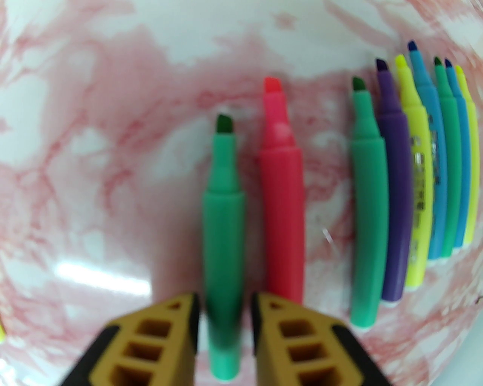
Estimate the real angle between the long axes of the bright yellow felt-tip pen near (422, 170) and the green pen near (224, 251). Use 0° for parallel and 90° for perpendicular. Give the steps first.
Ends: upper (400, 54); lower (414, 288)
Axis, lower to upper (right, down, forward): (-0.16, -0.98, -0.15)
Other ends: upper (224, 115); lower (224, 381)
Other axis, lower to upper: (0.01, -0.99, -0.13)
Result: 10 degrees
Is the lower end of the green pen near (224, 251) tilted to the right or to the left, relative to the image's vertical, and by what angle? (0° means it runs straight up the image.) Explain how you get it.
Ends: lower (224, 381); upper (224, 115)
Result: 0 degrees
